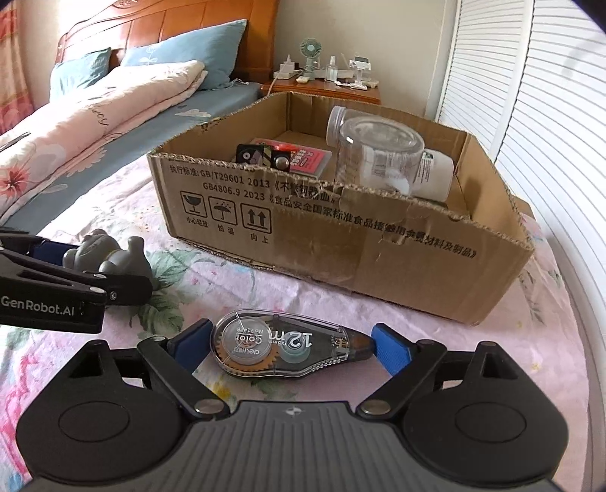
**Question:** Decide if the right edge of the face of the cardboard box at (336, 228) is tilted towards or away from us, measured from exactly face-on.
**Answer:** Towards.

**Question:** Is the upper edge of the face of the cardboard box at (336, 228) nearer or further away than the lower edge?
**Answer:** Nearer.

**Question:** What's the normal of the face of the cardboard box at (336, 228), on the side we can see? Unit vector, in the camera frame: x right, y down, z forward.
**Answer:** (-0.33, 0.61, -0.72)

